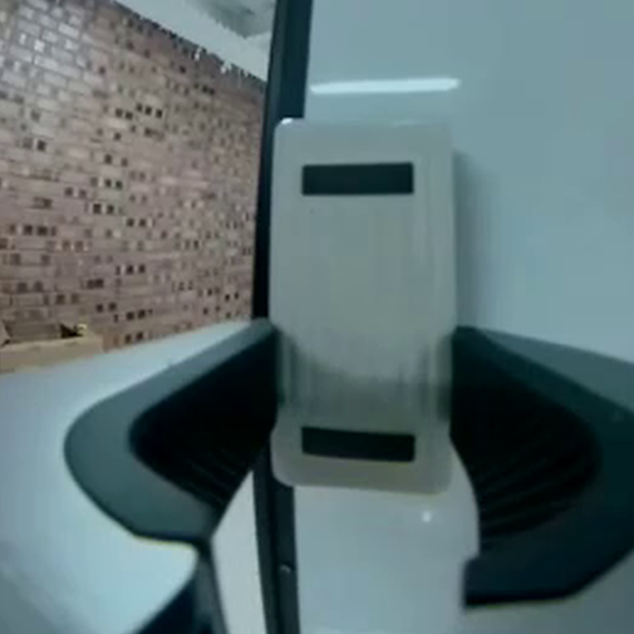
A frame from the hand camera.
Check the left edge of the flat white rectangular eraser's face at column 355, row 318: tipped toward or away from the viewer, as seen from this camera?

Away.

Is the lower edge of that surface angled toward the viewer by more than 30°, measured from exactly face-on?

Nope.

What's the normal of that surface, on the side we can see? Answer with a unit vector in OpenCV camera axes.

x=-0.26, y=0.31, z=-0.91

